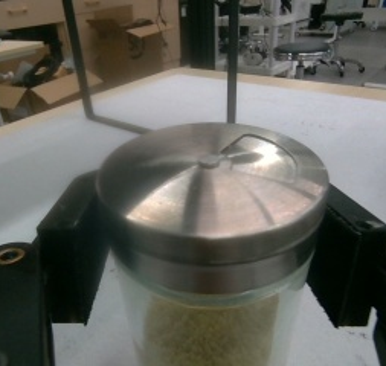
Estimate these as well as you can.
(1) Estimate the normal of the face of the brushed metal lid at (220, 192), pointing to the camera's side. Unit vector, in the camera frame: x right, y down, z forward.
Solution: [-0.02, -0.81, -0.59]
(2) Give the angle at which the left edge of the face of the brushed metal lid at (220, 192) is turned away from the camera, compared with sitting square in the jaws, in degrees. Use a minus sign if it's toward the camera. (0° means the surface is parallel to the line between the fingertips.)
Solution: 4
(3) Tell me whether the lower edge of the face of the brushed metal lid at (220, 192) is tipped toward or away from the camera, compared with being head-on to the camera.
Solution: toward the camera
